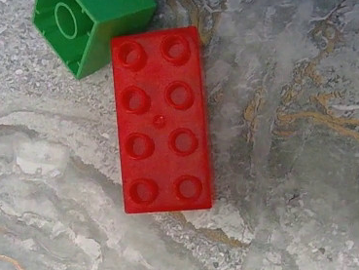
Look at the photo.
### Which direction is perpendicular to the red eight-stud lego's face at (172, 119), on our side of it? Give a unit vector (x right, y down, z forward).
(-0.15, -0.05, -0.99)

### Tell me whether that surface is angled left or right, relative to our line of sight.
left

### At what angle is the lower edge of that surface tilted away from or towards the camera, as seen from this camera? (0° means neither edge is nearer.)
5 deg towards

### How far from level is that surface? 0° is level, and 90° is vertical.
1 deg

